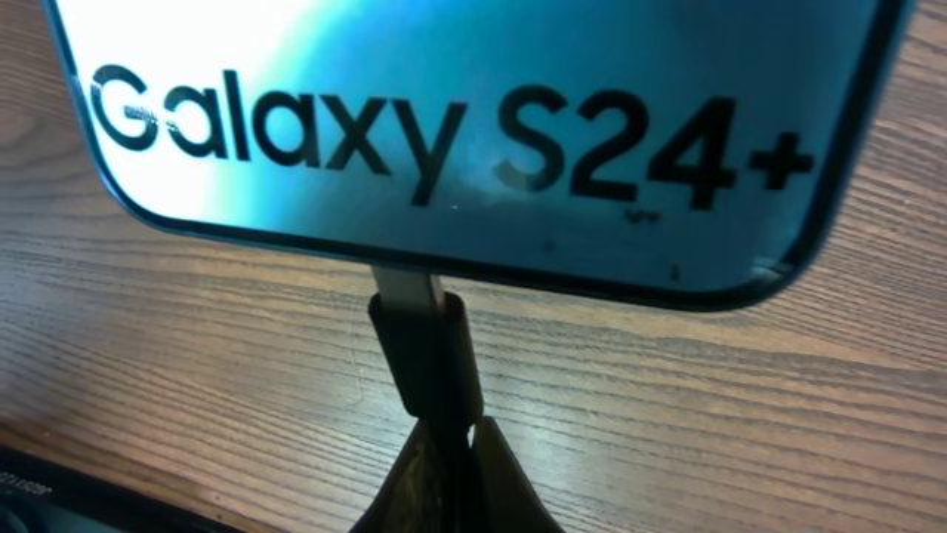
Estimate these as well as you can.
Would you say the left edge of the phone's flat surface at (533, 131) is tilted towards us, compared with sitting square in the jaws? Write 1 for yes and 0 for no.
0
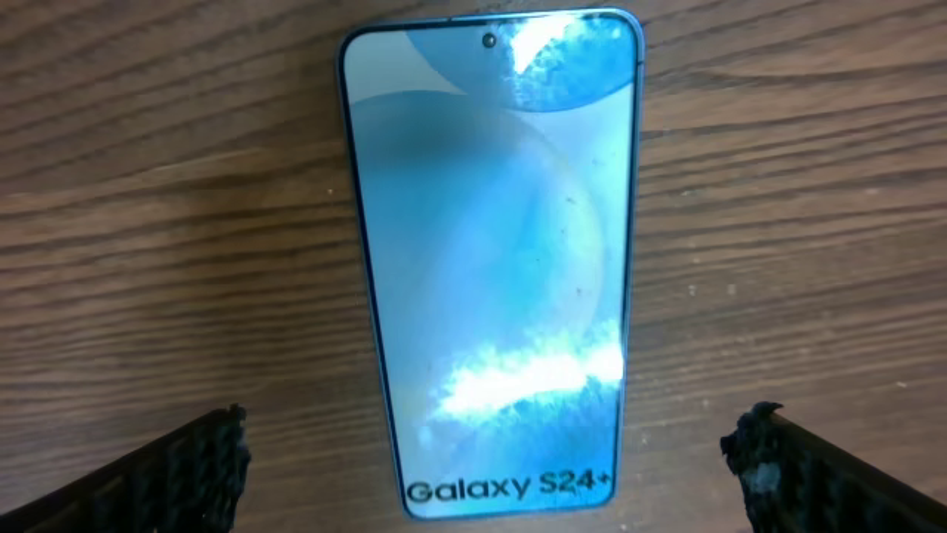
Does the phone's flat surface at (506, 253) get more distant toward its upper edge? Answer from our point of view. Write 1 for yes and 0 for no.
0
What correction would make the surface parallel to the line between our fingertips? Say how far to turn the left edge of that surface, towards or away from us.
Turn it away from us by 2°
